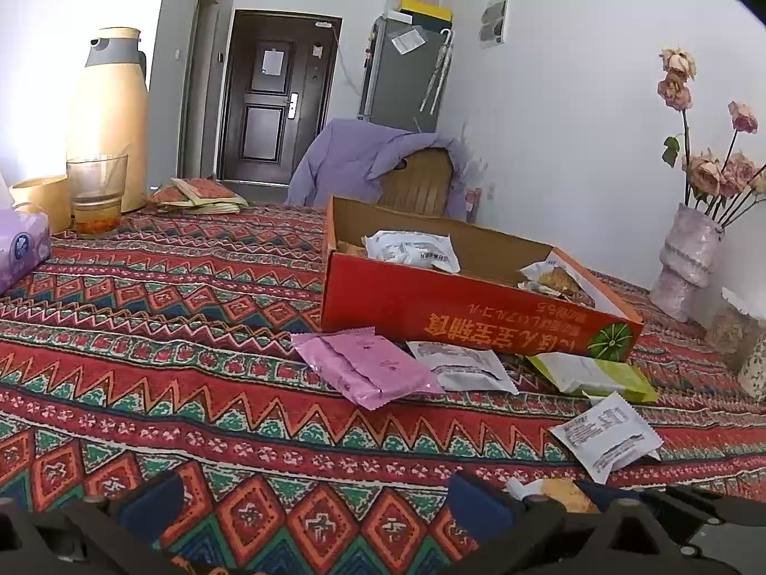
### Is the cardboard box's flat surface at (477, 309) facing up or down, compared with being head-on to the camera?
Down.

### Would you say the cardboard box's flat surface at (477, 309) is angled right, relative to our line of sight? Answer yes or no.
Yes.

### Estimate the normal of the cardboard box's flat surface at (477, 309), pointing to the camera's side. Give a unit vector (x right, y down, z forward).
(0.10, 0.44, -0.89)

